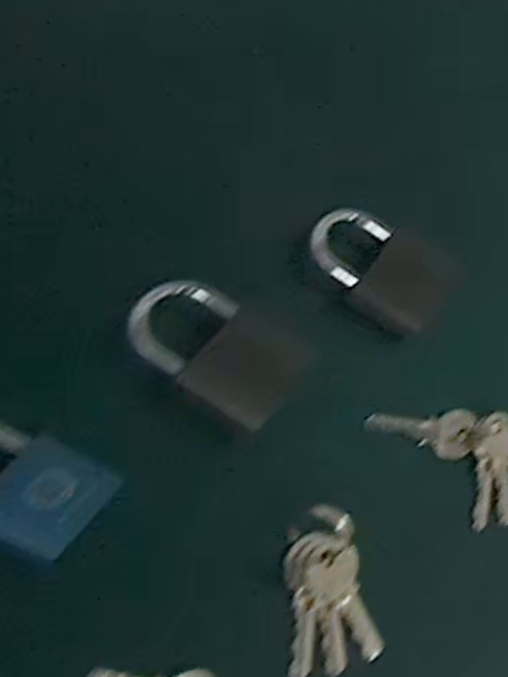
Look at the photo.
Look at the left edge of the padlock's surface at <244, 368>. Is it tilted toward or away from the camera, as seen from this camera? Toward
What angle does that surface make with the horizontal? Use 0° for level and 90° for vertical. 2°
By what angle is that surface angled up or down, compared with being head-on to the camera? Up by 19°
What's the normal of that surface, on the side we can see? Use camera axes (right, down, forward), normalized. x=0.41, y=-0.32, z=-0.86
